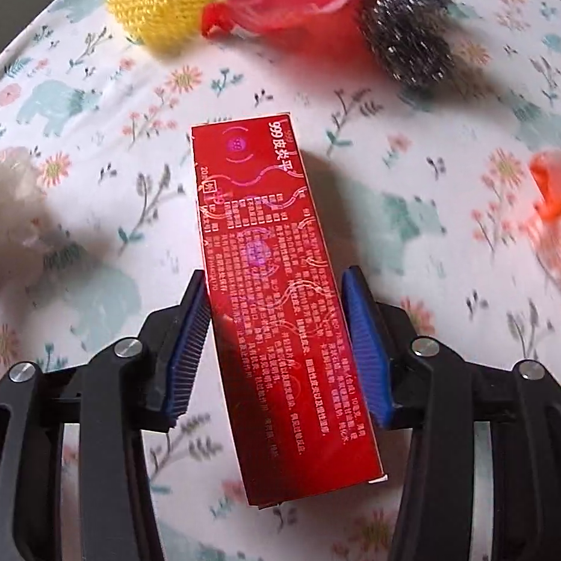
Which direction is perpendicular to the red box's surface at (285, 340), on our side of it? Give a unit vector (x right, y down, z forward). [0.02, -0.31, -0.95]
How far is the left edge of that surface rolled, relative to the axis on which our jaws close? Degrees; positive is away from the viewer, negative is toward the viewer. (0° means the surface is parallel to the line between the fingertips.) 0
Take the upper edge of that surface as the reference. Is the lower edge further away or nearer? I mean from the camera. Nearer
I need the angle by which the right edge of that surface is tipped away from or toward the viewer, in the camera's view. 2° away
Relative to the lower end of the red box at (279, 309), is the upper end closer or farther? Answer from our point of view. Farther
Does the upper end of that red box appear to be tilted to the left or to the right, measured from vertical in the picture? Left
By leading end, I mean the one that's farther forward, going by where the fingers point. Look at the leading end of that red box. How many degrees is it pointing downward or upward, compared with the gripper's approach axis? 42° up
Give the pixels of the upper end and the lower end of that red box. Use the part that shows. (243, 116) and (319, 496)
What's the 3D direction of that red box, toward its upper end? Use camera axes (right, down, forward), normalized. [-0.19, -0.94, 0.29]
